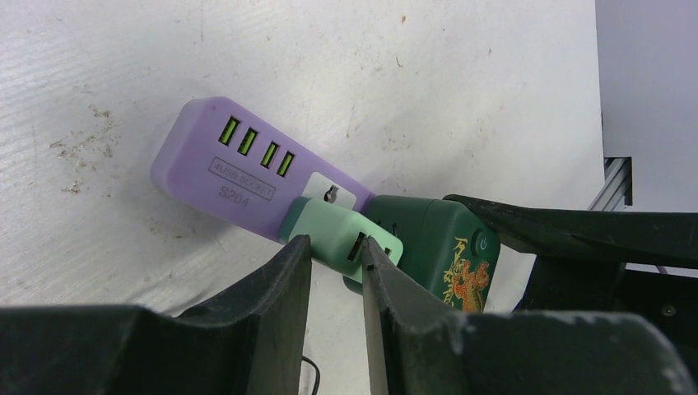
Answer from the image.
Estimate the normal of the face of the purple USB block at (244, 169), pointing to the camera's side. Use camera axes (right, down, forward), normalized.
(0.60, 0.15, -0.78)

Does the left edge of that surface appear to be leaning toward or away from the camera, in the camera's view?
toward

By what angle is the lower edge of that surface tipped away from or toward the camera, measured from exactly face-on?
5 deg away

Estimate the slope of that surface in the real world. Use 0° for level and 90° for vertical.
0 deg

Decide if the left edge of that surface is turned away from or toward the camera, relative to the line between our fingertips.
toward

